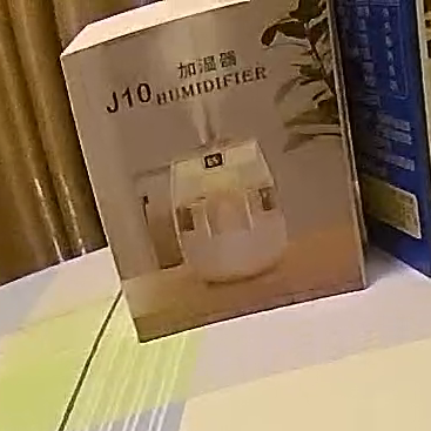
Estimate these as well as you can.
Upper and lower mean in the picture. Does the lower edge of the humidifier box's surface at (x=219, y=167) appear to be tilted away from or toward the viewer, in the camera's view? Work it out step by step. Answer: Normal (right, down, forward): [-0.10, 0.33, -0.94]
Result: away
